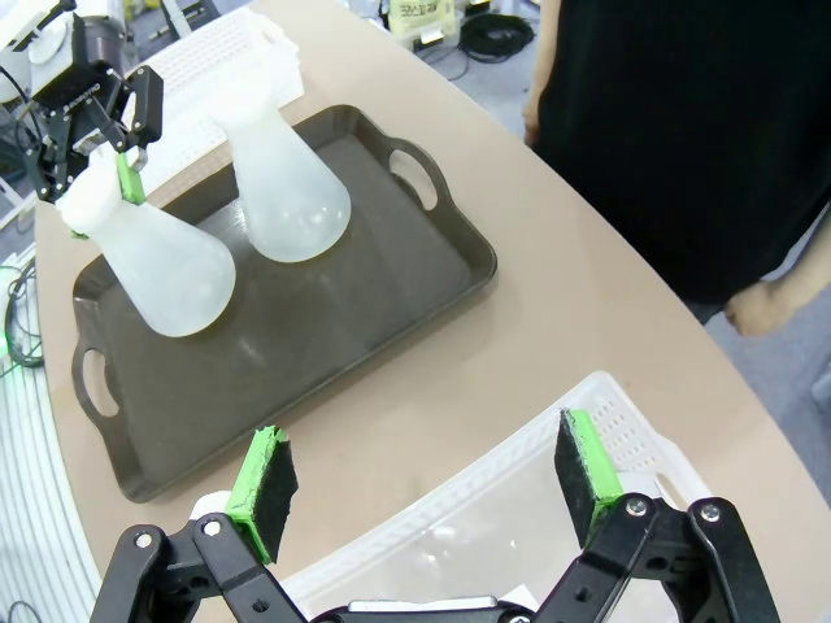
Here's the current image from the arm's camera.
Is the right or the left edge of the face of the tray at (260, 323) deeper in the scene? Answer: Left.
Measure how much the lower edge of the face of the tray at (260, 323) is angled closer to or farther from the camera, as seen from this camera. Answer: Closer by 26°.
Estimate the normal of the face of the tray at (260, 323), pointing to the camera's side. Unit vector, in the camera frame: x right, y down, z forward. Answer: x=-0.12, y=-0.42, z=-0.90
